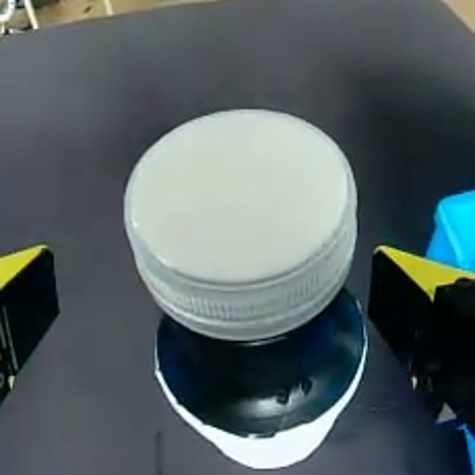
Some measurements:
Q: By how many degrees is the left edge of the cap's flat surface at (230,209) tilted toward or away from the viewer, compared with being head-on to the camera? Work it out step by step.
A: Normal (right, down, forward): x=-0.12, y=-0.48, z=-0.87
Result: Away from the viewer by 9 degrees.
